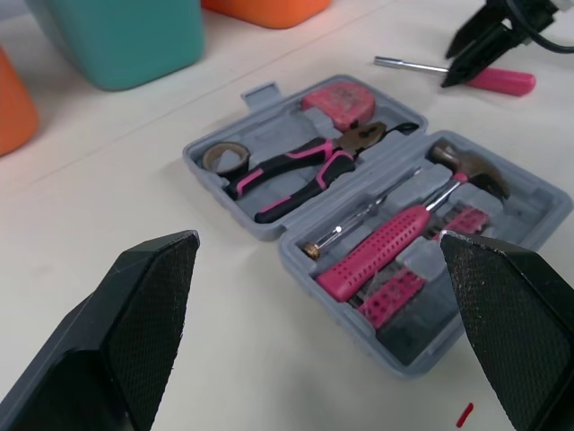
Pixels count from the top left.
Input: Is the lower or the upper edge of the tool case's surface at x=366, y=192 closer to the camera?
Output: the lower edge
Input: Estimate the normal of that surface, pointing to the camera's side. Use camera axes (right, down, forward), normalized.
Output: x=-0.05, y=-0.64, z=-0.77
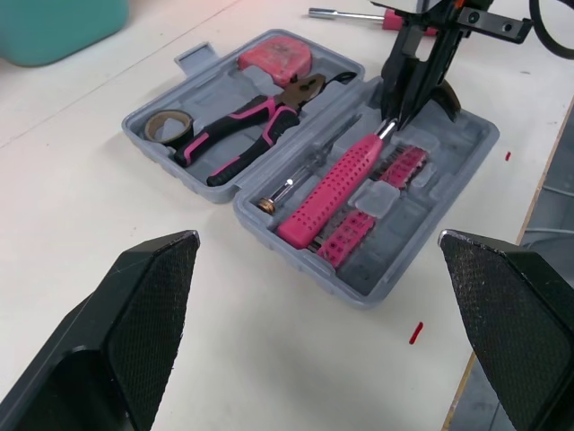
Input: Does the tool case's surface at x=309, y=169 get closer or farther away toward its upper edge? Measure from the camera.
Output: farther away
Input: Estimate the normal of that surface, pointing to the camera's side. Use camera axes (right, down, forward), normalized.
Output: x=-0.03, y=-0.51, z=-0.86
